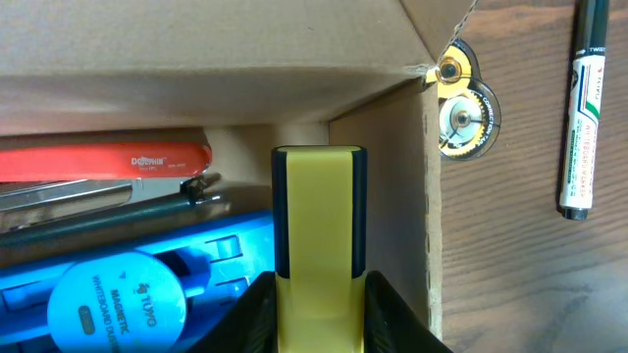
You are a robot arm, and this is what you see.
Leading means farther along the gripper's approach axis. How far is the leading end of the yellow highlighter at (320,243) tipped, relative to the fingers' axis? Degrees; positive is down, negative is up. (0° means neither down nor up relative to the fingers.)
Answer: -70
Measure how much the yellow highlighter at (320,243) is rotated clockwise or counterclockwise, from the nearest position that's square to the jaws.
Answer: Counterclockwise by 1°
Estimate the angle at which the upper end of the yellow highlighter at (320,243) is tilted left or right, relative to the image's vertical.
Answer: 0°
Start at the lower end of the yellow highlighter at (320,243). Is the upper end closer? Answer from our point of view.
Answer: Yes
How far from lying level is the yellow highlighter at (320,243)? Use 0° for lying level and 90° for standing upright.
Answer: 1°
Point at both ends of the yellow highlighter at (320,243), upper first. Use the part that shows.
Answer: (320,146) and (320,352)
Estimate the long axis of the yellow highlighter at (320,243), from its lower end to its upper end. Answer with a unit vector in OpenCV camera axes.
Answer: x=0.00, y=-1.00, z=-0.10
